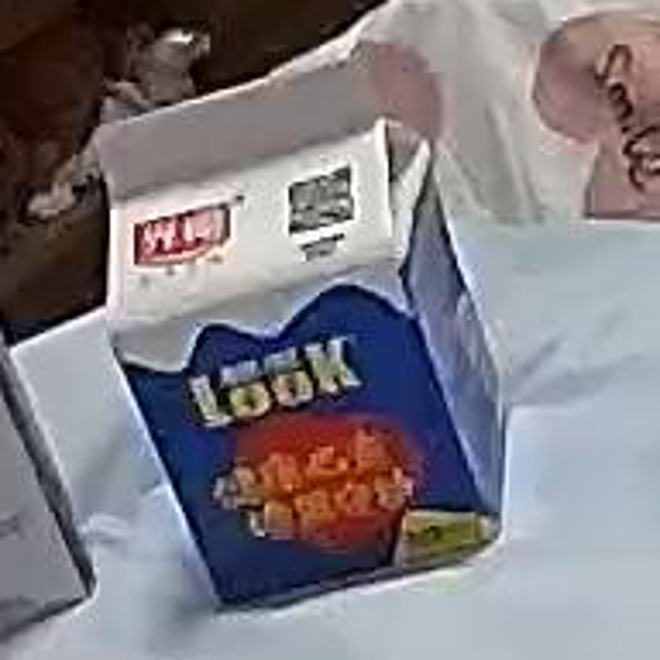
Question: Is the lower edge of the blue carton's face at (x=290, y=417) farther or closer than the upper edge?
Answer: farther

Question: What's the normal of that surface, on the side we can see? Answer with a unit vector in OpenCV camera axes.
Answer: (-0.08, 0.43, -0.90)

